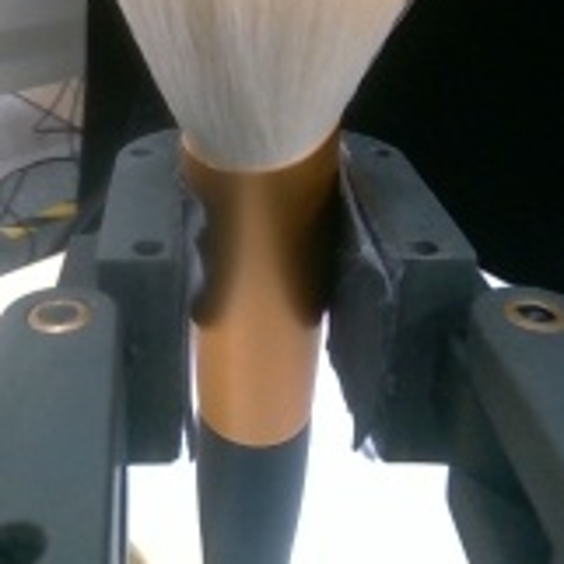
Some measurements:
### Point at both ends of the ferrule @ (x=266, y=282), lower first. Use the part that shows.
(x=248, y=445) and (x=283, y=129)

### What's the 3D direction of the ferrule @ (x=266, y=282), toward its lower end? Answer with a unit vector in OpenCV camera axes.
x=-0.11, y=0.84, z=0.53

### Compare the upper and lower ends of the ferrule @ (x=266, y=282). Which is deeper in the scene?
lower

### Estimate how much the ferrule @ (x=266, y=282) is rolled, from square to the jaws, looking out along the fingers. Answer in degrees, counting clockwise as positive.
3

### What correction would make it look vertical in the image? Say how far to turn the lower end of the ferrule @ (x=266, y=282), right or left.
turn it right by 6°

